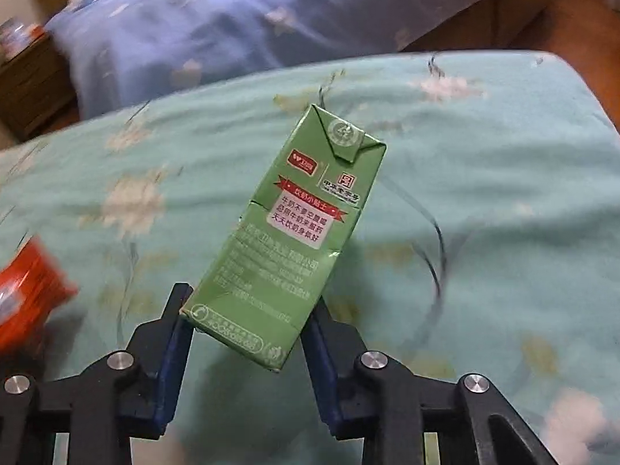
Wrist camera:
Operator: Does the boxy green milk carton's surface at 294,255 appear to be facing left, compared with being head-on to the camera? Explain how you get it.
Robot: Normal (right, down, forward): (0.19, -0.26, -0.95)
Result: No
